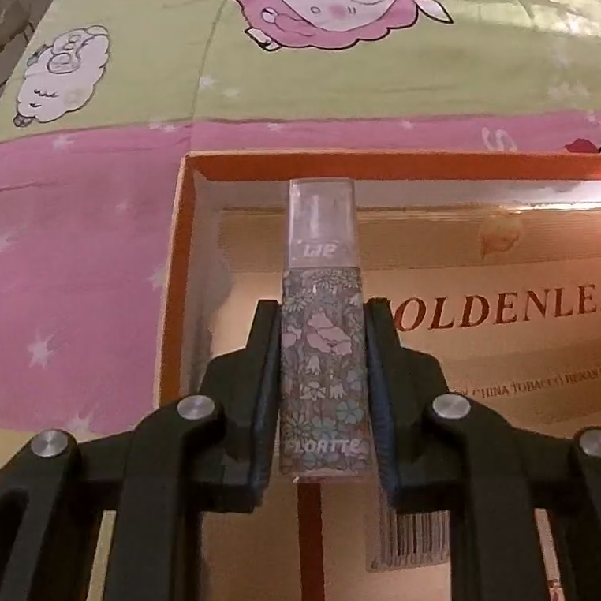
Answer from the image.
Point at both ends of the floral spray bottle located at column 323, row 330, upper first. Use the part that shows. column 319, row 179 and column 328, row 481
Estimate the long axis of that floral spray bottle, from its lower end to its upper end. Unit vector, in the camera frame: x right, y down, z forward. x=0.00, y=-0.88, z=0.47
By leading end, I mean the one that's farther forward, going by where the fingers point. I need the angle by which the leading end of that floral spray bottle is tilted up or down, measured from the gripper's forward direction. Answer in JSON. {"direction": "up", "degrees": 33}
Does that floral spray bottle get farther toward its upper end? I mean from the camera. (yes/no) yes
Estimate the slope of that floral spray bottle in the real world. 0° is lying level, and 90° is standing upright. 6 degrees
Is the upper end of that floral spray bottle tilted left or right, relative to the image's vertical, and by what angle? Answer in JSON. {"direction": "left", "degrees": 2}
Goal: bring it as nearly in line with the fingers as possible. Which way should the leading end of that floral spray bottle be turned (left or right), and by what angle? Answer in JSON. {"turn": "right", "degrees": 2}
